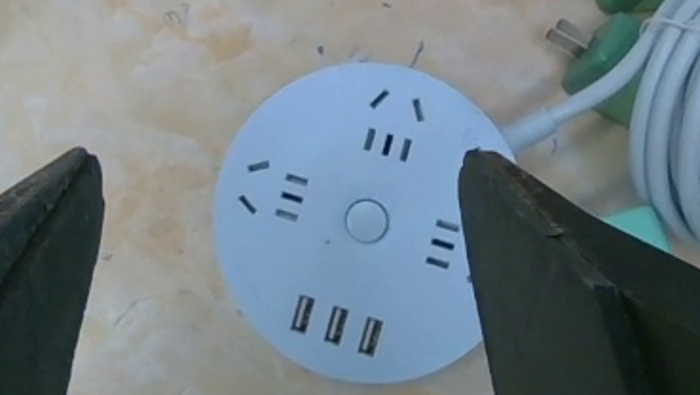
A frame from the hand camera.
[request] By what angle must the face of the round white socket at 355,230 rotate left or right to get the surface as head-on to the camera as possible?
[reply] Turn it 6° right.
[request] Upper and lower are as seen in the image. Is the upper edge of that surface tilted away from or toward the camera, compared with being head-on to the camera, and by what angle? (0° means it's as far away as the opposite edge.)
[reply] 7° toward.
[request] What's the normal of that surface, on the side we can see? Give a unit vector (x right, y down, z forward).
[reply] (-0.11, 0.07, -0.99)
